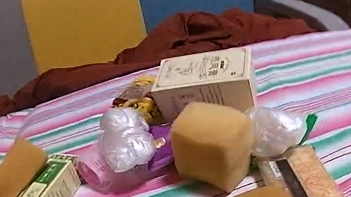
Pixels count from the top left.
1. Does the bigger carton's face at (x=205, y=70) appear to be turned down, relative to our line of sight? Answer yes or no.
No.
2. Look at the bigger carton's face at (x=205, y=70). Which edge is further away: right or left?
The left edge.
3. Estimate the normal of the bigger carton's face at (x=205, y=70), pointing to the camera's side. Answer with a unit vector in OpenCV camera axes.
[-0.33, -0.69, -0.65]
